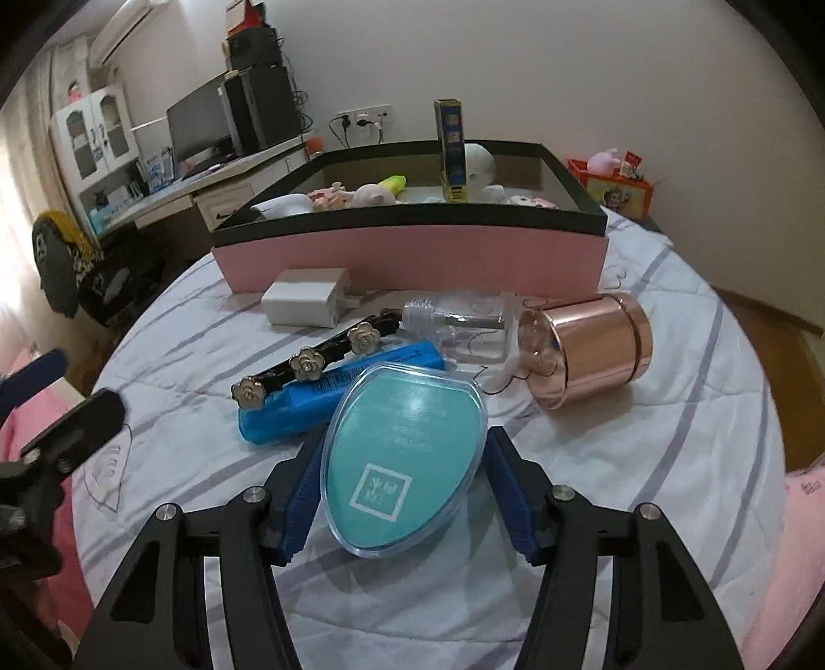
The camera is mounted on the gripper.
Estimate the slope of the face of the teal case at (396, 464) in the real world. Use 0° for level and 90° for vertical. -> 7°
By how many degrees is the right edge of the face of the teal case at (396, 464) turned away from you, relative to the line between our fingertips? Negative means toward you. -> -10
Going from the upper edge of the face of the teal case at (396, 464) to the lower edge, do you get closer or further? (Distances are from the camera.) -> closer
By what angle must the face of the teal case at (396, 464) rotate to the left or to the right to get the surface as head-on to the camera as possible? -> turn it to the right by 11°
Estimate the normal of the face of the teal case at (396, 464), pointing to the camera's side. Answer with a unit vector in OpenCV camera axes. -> (-0.15, -0.63, -0.76)
